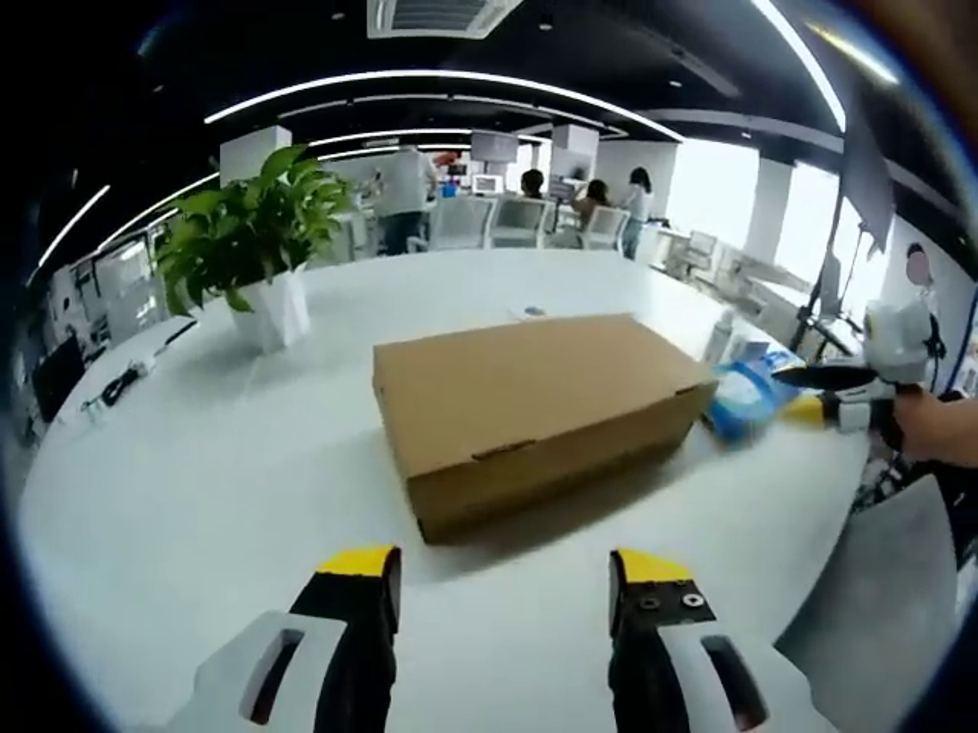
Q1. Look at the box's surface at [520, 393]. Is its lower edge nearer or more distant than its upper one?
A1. Nearer.

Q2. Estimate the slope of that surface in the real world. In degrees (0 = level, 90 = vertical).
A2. 1 deg.

